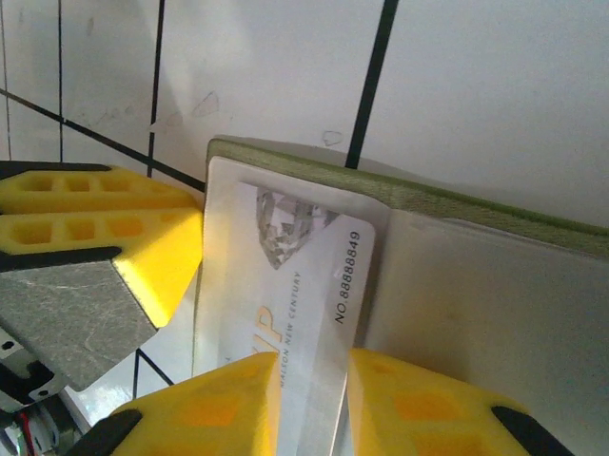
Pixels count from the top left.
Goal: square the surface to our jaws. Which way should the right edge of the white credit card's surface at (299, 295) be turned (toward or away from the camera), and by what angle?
turn it 41 deg away from the camera
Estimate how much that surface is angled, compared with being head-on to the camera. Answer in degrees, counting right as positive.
-44
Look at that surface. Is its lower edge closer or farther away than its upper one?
farther away
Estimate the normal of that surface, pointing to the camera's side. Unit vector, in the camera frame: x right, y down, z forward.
[-0.67, 0.07, -0.74]
